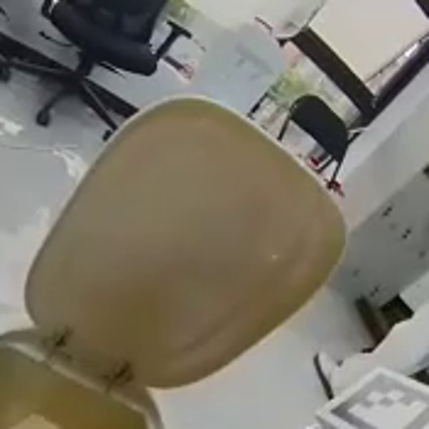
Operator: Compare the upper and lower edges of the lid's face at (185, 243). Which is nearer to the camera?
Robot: Upper.
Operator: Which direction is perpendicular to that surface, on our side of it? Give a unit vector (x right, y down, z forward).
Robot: [0.15, 0.35, -0.92]
